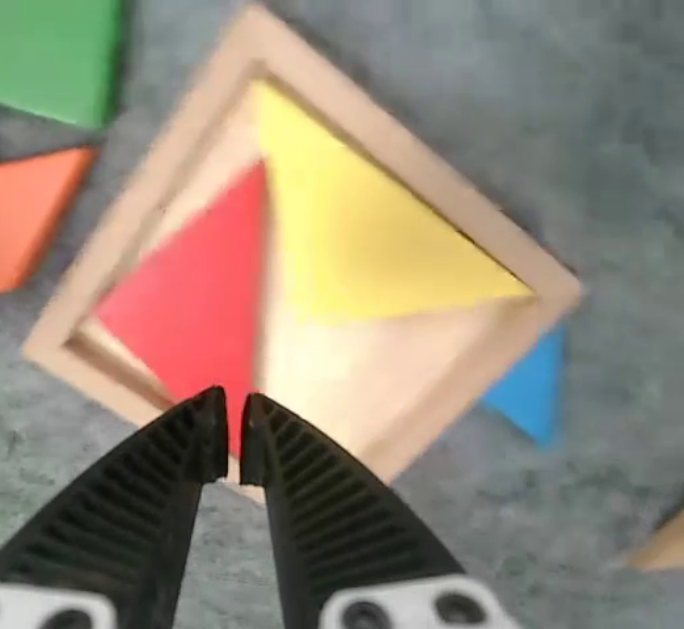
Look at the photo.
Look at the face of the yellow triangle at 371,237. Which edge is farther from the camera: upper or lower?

the lower edge

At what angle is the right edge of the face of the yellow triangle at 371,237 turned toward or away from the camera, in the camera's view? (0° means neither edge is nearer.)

away from the camera by 6 degrees

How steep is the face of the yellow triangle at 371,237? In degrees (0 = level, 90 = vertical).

3 degrees

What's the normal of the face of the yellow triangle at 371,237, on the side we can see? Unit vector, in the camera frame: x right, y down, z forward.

[0.06, 0.35, -0.93]

